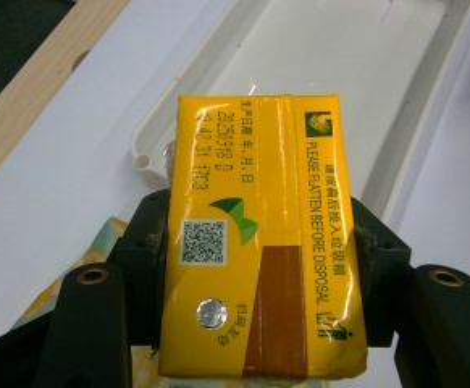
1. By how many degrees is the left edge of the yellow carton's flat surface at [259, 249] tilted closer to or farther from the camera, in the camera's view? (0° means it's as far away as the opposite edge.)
closer to the camera by 5 degrees
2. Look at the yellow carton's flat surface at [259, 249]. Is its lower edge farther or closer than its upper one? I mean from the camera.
closer
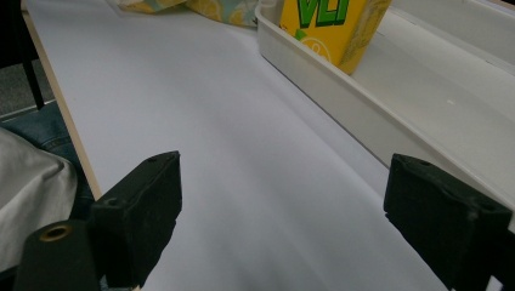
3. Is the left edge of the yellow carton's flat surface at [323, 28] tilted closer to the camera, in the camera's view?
no
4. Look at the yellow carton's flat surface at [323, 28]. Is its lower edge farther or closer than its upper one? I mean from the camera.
farther
